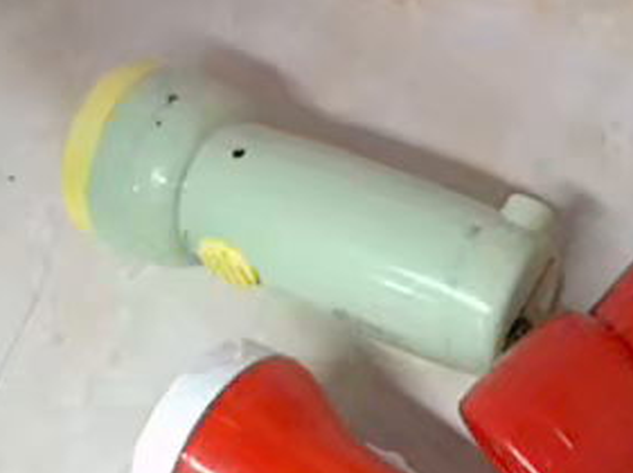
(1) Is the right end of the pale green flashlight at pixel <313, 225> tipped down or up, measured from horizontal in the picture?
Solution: down
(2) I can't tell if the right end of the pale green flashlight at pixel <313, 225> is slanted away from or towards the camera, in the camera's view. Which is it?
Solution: towards the camera
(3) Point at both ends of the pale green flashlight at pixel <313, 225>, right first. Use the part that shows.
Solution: <546, 312> and <68, 133>
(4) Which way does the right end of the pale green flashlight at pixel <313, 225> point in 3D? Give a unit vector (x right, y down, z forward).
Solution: (0.85, 0.30, -0.43)
